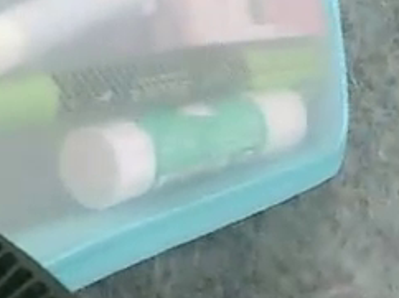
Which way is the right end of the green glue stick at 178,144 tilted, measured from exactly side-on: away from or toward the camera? away from the camera
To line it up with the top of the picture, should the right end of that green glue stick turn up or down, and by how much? turn it down by 15°
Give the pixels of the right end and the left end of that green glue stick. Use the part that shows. 307,110 and 60,175
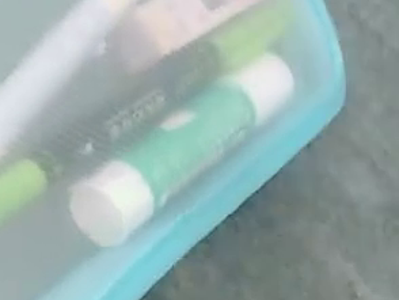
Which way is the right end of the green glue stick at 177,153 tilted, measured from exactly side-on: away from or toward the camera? away from the camera
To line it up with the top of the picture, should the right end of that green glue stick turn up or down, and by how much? turn it down by 38°
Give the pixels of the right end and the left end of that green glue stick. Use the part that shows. 288,66 and 80,230
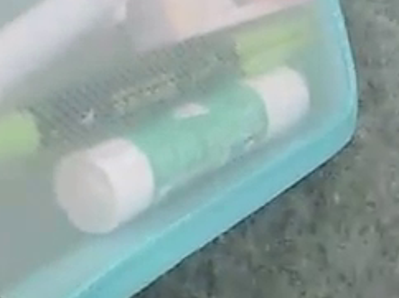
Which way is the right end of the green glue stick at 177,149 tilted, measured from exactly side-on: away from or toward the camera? away from the camera
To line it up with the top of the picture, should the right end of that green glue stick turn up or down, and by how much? turn it down by 28°
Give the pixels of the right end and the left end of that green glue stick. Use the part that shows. 305,80 and 62,210
